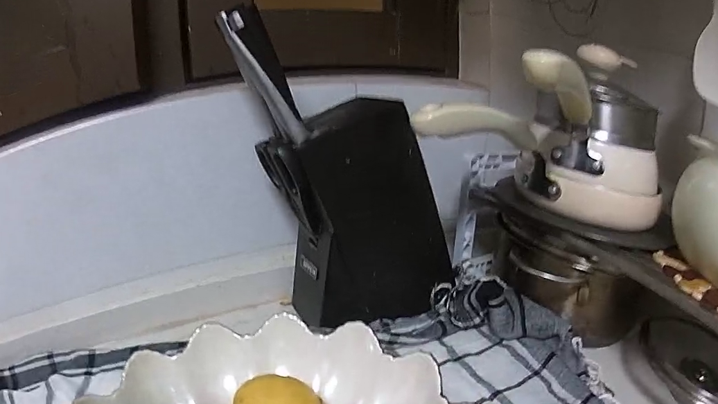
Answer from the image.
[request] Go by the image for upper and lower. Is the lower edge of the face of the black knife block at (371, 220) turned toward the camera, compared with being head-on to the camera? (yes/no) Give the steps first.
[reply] Normal (right, down, forward): x=0.42, y=0.24, z=-0.87
Result: no
